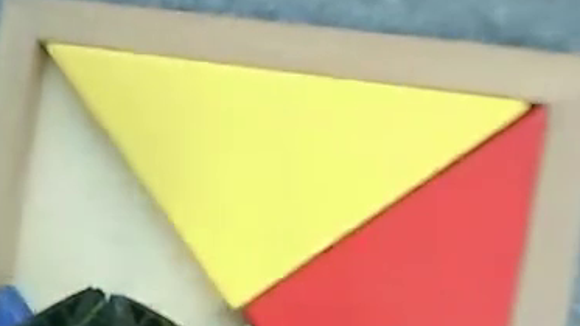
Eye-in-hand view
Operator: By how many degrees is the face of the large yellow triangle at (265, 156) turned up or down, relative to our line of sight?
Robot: up by 5°
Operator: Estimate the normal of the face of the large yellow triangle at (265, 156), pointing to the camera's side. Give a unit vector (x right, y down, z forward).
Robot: [0.01, -0.07, -1.00]
